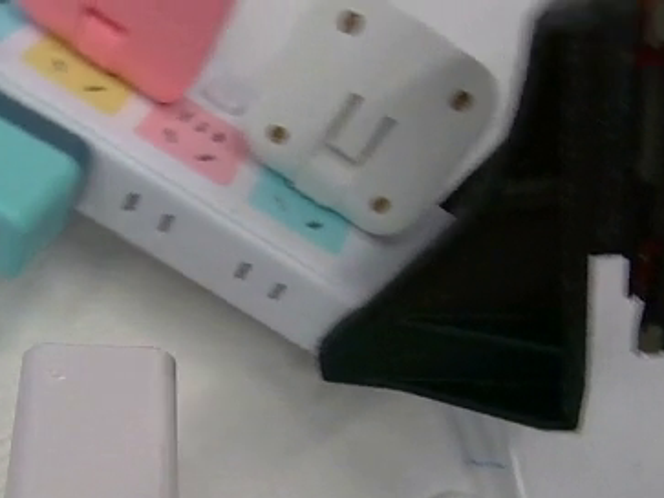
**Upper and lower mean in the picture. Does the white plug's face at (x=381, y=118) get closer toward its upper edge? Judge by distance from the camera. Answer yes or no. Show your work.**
Normal (right, down, forward): x=-0.06, y=0.35, z=-0.93
Result: Yes

